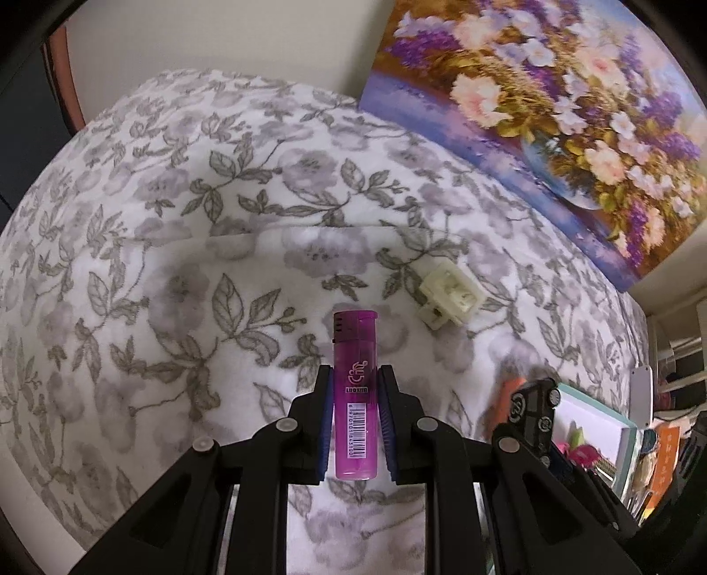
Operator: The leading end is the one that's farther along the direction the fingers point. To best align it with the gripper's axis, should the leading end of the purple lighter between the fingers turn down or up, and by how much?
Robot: turn it down by 59 deg
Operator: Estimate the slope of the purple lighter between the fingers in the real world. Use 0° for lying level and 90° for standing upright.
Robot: 4 deg
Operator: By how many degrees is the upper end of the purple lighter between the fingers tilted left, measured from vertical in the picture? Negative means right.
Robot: 1
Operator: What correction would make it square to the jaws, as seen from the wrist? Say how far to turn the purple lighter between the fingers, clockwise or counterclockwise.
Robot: turn it clockwise by 2 deg
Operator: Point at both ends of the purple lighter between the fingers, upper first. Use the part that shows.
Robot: (x=353, y=310) and (x=357, y=479)
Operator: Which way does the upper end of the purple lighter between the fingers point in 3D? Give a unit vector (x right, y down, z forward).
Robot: (-0.02, -0.95, 0.32)
